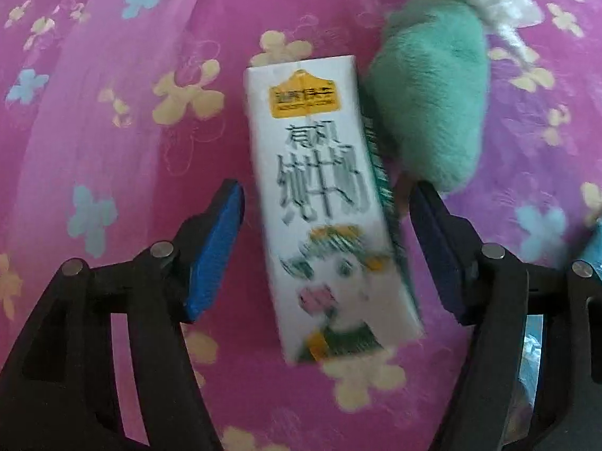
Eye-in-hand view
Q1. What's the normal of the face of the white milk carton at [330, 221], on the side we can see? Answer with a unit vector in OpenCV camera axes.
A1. [-0.05, -0.17, -0.98]

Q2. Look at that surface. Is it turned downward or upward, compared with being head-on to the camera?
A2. up

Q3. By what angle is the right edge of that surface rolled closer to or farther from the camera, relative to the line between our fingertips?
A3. 0 degrees

